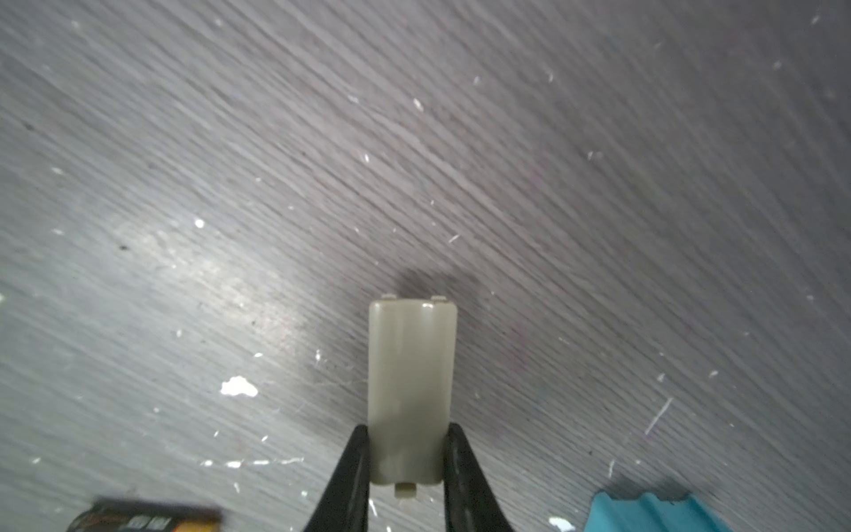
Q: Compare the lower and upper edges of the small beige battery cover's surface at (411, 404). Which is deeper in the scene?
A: Lower
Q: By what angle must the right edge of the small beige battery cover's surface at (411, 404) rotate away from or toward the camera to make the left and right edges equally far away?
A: Turn it 5° toward the camera
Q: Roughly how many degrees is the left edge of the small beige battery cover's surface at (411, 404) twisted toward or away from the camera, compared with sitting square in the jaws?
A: 2° toward
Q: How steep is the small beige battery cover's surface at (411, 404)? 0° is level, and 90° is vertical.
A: 5°
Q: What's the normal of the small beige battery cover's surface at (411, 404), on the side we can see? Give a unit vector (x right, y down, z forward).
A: [0.11, 0.15, -0.98]
